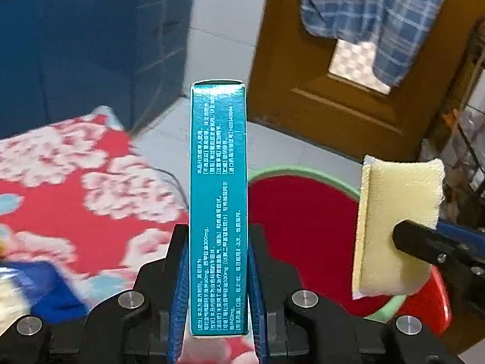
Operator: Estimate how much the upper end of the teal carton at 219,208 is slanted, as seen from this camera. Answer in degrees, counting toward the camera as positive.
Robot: -7
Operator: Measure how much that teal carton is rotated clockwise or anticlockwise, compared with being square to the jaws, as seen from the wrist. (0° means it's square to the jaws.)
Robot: 0 degrees
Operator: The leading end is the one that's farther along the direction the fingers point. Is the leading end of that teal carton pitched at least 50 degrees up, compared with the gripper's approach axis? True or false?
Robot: True
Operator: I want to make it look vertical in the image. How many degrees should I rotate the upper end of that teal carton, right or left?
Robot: 0 degrees
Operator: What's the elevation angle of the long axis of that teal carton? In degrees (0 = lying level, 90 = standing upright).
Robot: 35 degrees
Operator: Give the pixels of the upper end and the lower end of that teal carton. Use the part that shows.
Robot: 218,80 and 219,336
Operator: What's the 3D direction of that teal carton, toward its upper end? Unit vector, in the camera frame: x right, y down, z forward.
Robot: [-0.02, -0.98, 0.18]
